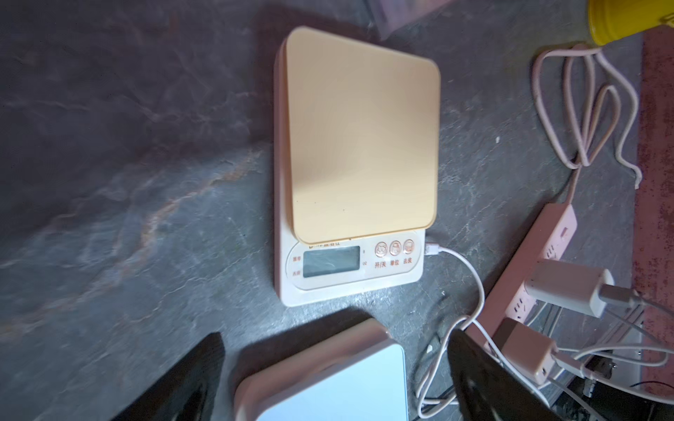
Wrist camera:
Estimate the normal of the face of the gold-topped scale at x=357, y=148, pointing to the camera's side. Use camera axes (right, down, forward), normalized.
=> [0.46, 0.12, -0.88]
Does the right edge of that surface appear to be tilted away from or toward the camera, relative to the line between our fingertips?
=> Away.
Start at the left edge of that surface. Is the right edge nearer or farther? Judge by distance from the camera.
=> Farther.
